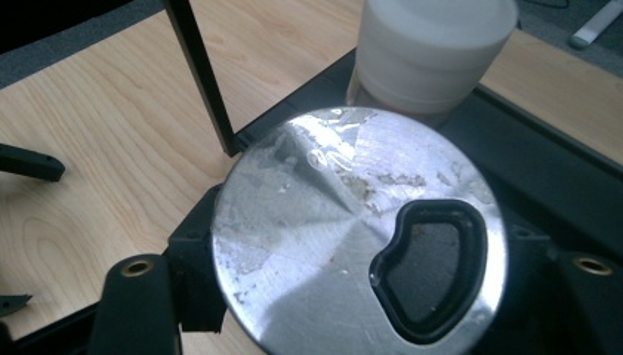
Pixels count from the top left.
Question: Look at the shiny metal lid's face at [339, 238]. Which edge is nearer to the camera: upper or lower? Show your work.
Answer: Normal (right, down, forward): [0.01, -0.36, -0.93]
Result: the lower edge

